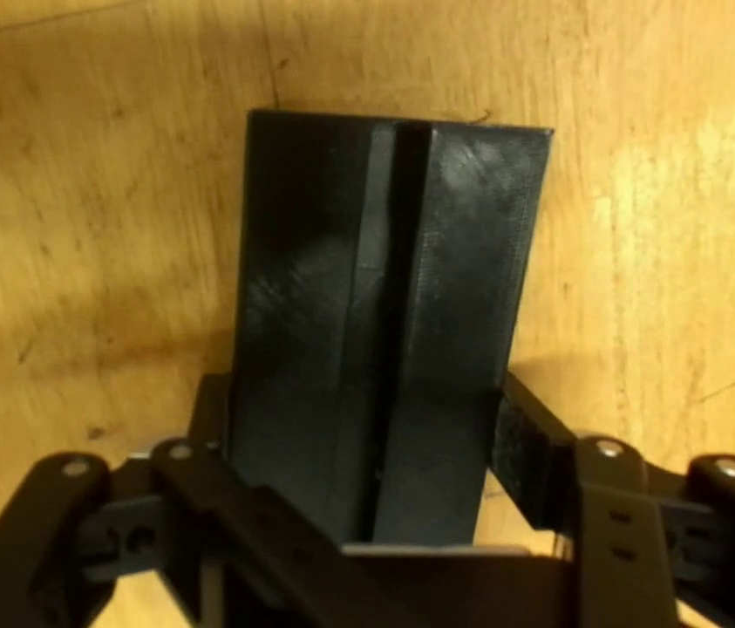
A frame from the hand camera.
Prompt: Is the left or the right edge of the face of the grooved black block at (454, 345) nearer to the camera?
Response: left

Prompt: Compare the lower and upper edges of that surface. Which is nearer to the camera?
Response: upper

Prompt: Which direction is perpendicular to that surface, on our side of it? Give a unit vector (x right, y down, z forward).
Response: x=0.20, y=0.25, z=-0.95

